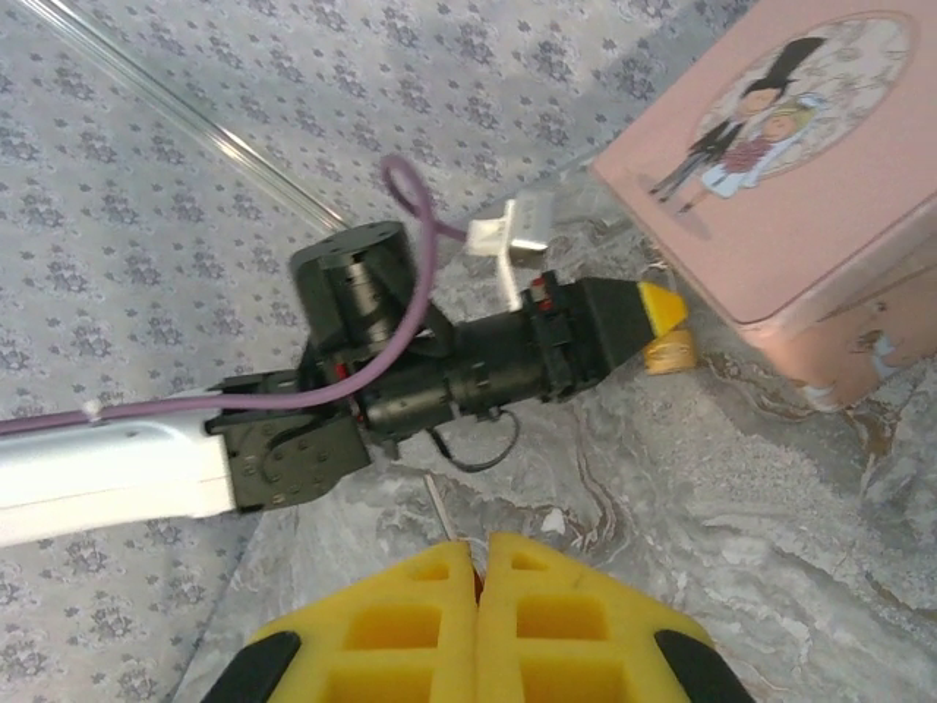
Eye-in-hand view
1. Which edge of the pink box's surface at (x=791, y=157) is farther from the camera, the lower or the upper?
The upper edge
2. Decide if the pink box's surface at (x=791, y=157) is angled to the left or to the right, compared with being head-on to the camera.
To the left
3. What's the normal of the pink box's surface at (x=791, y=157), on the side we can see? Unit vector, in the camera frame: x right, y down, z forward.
(-0.71, -0.51, -0.49)
